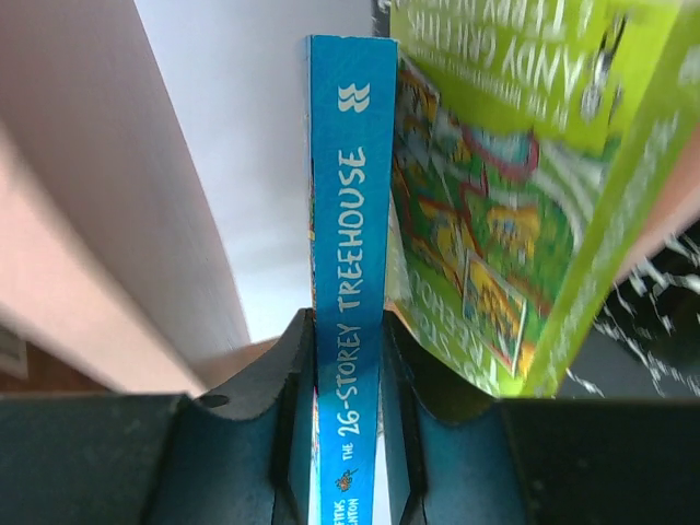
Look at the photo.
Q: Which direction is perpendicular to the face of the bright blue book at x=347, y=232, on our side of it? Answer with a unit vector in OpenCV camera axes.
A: [0.23, 0.41, -0.88]
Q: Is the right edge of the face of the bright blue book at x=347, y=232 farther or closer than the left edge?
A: Farther
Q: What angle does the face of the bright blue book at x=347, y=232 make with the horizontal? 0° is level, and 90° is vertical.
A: 83 degrees
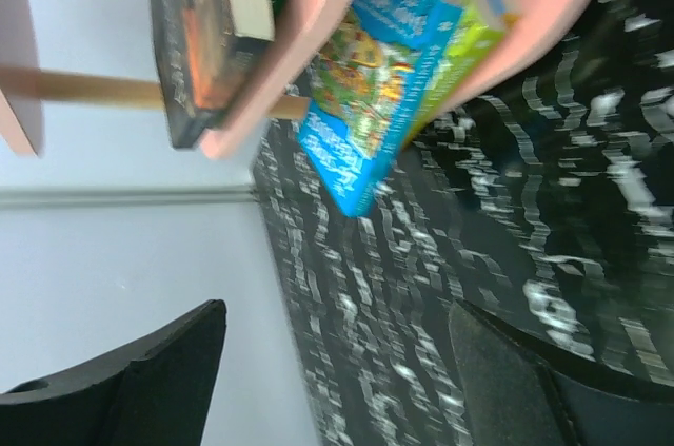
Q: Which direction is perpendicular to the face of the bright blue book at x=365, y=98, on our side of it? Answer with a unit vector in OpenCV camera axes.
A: [-0.86, 0.09, -0.51]
